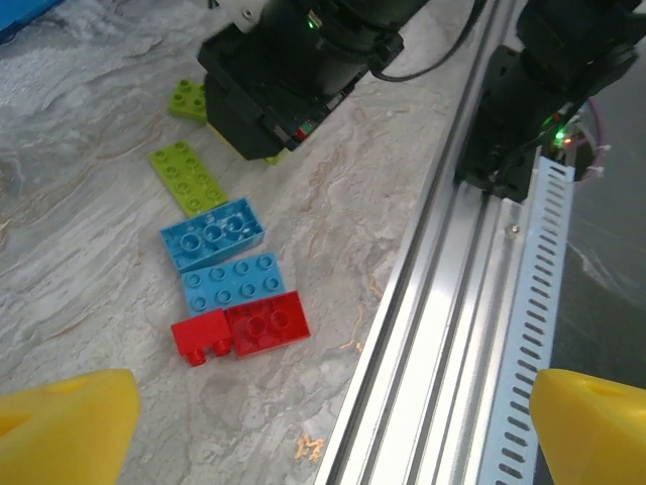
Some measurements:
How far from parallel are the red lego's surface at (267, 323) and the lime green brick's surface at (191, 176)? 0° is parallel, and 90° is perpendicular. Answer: 2°
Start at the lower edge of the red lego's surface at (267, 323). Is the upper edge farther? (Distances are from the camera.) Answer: yes
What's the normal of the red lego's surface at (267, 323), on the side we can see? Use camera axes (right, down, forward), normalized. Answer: (0.21, -0.36, -0.91)
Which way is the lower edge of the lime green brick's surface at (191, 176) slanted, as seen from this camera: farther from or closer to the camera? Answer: closer to the camera
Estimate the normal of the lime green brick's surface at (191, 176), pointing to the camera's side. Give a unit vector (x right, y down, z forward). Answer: (0.17, -0.37, -0.91)
